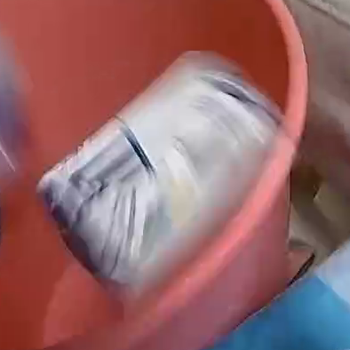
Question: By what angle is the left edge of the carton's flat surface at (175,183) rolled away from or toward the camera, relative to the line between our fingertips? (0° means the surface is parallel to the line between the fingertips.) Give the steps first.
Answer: Normal (right, down, forward): x=0.00, y=-0.35, z=-0.94
Line between the fingertips: x=1.00, y=0.01, z=-0.02
Result: toward the camera by 1°

